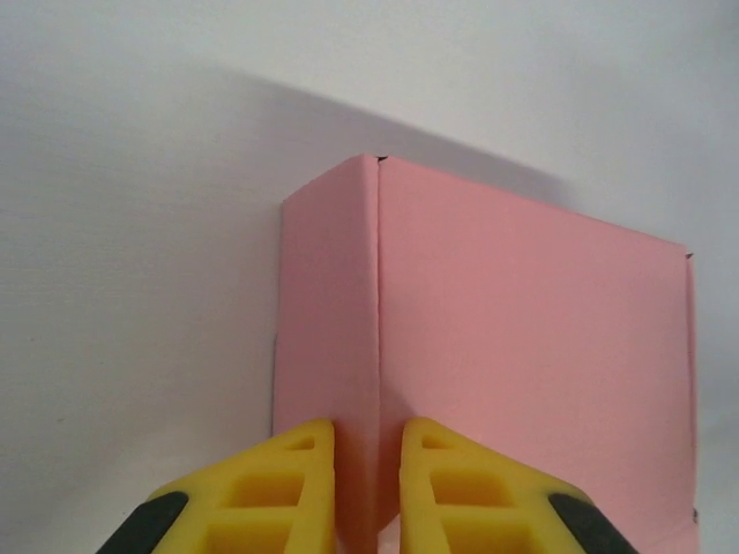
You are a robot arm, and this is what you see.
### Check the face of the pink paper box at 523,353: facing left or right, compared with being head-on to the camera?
right

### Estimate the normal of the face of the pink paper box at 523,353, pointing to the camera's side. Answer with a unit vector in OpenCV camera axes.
x=0.57, y=-0.08, z=-0.82

